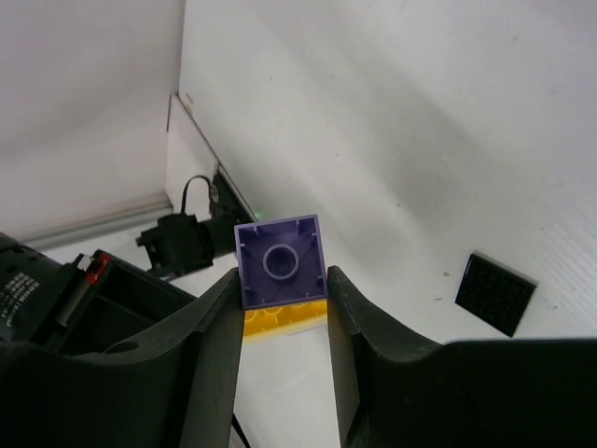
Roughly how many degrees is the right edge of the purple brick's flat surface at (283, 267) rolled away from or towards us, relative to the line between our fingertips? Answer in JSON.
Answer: {"direction": "away", "degrees": 3}
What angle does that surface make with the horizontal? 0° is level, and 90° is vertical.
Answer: 69 degrees.
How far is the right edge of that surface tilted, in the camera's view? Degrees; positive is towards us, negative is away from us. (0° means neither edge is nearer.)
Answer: 0
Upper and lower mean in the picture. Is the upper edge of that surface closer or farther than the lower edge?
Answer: Farther.
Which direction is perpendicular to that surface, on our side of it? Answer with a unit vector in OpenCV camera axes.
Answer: [0.03, -0.39, -0.92]
